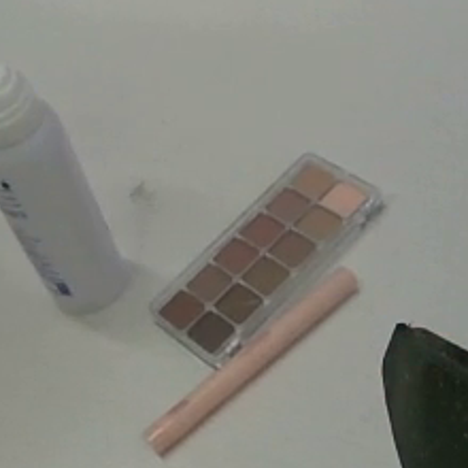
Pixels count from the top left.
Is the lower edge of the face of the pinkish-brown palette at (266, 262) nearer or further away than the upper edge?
nearer
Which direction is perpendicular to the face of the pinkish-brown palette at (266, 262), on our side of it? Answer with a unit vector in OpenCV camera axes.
x=-0.14, y=-0.61, z=-0.78
